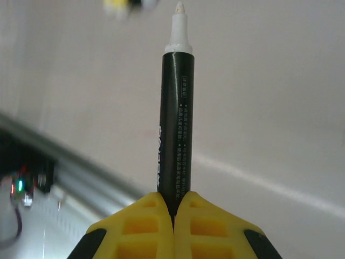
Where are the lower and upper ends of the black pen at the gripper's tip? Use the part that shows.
(170, 224) and (181, 1)
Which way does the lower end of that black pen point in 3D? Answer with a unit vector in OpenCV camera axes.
x=-0.05, y=1.00, z=-0.05
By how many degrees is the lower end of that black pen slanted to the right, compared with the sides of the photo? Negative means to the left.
-3
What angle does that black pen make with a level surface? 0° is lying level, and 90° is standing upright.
13 degrees
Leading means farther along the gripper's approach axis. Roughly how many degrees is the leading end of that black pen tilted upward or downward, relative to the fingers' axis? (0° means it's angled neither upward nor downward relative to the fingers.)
upward by 60 degrees
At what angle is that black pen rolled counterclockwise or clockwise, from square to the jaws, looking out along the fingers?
clockwise by 3 degrees
